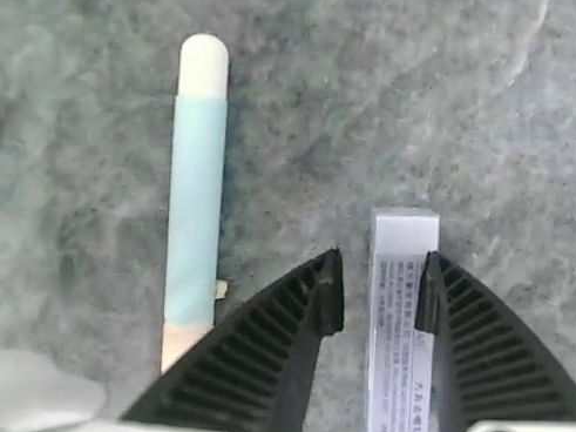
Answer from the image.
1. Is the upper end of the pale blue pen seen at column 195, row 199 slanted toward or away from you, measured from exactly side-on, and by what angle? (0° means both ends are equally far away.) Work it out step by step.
Ends: upper column 203, row 33; lower column 185, row 369
Axis, lower to upper (right, down, forward): (0.07, -0.98, -0.20)
Result: toward me by 11°
